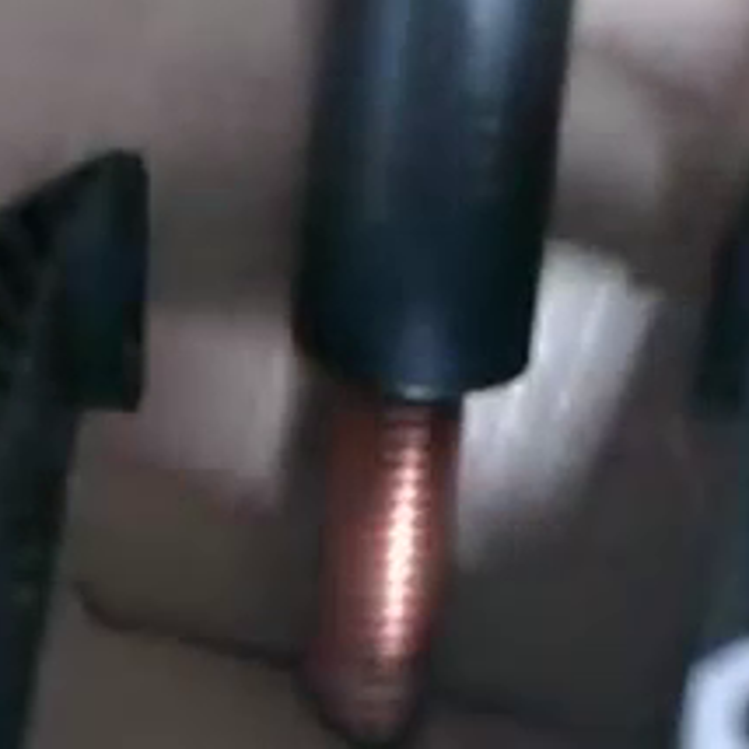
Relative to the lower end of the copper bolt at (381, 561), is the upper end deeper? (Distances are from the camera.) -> no
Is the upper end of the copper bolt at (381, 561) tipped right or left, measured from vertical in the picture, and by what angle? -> right by 9 degrees
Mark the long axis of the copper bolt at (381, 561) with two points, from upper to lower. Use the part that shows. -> (407, 394) and (354, 742)
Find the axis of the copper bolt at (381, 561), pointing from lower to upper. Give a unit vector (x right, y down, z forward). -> x=0.16, y=-0.94, z=-0.31
